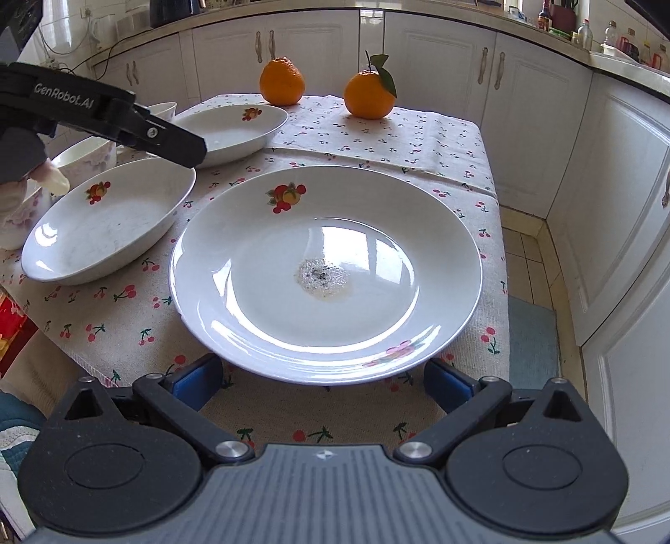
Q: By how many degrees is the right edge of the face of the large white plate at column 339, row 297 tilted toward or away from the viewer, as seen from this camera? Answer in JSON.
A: {"direction": "away", "degrees": 1}
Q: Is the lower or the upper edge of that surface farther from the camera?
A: The upper edge.
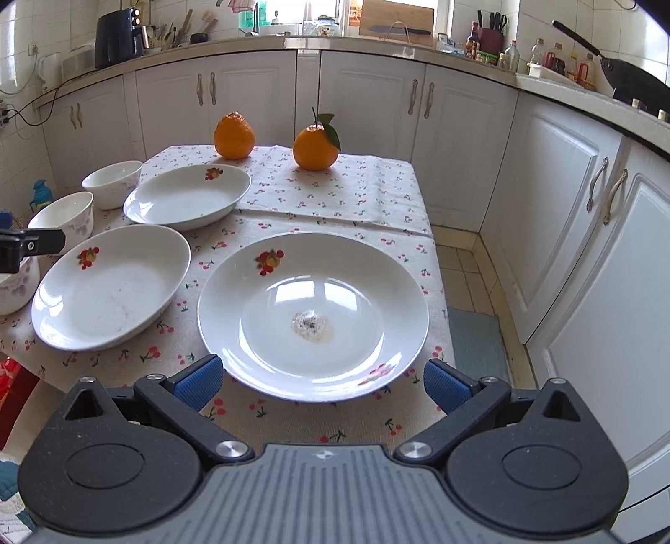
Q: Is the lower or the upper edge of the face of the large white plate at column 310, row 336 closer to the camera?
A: The lower edge.
